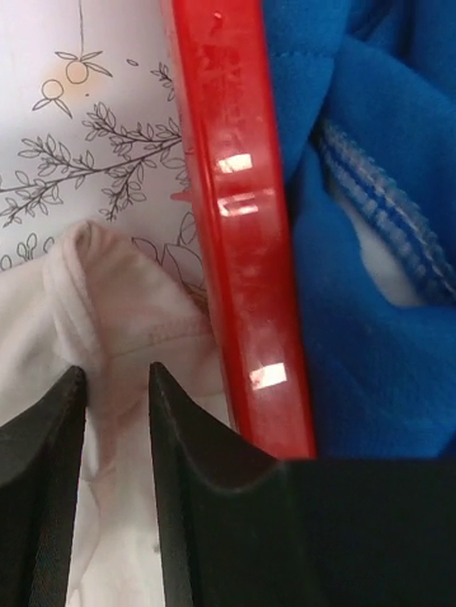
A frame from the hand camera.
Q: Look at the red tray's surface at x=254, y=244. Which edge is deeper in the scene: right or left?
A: the right edge
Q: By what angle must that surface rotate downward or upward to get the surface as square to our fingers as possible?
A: turn it 35 deg downward
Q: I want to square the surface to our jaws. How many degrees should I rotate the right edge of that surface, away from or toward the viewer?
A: turn it 3 deg away from the viewer
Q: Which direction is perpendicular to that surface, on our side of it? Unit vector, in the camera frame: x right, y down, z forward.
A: (0.15, 0.24, -0.96)
